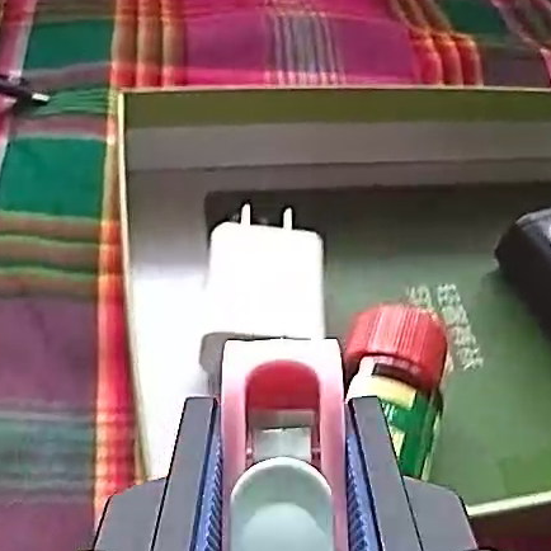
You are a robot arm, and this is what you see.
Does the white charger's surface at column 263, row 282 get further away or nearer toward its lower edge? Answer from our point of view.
Nearer.
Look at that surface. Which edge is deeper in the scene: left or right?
Right.
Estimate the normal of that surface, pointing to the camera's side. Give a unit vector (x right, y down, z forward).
x=0.13, y=-0.66, z=-0.74
